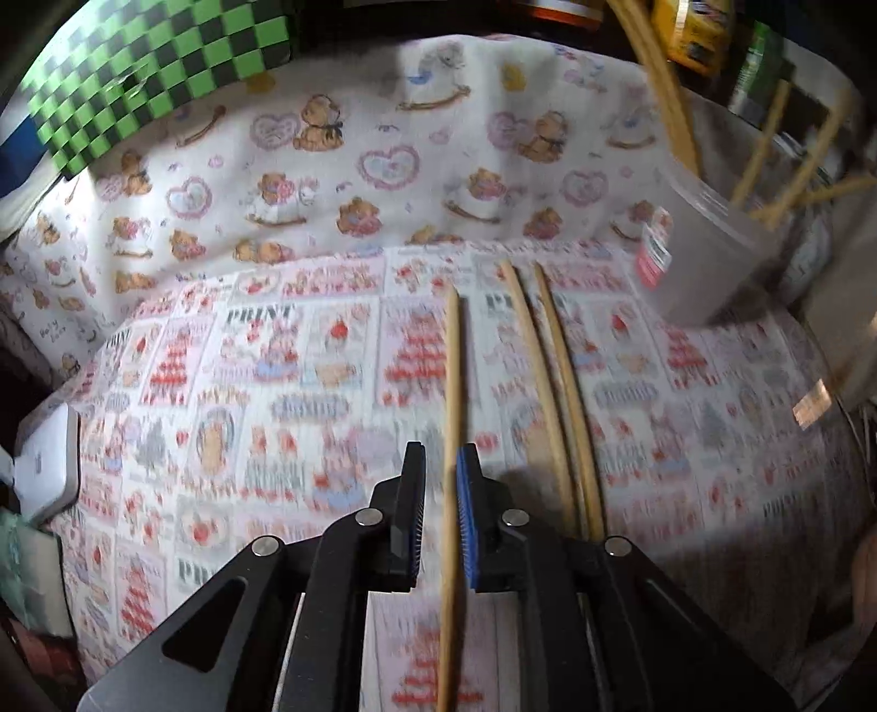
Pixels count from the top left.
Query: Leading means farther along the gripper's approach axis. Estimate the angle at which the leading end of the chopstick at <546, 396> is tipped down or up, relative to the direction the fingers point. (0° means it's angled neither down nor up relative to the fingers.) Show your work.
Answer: Ends: upper <506, 259>; lower <573, 535>
Axis, lower to upper (right, down, forward): (-0.11, -0.86, 0.49)
Fingers: (-0.02, -0.24, 0.97)
Result: Up by 47 deg.
